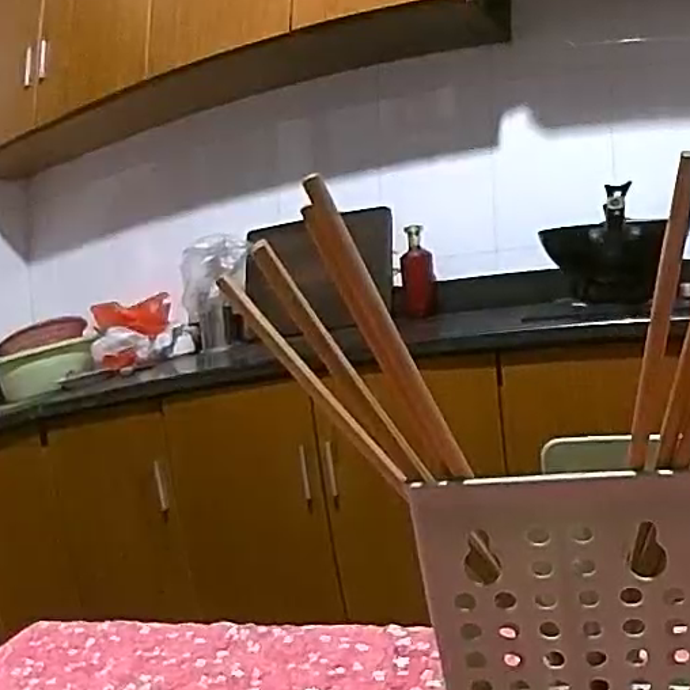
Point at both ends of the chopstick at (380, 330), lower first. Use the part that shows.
(463, 481) and (303, 179)
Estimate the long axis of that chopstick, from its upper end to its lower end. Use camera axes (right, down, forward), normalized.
[0.49, 0.84, 0.23]
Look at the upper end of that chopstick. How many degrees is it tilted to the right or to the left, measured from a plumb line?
Left by 23 degrees
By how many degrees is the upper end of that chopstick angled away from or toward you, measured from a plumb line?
Toward by 12 degrees
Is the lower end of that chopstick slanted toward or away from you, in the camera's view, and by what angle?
Away by 14 degrees
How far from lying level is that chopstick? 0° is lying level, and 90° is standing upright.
65 degrees
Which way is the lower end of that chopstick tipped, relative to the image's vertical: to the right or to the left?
Right
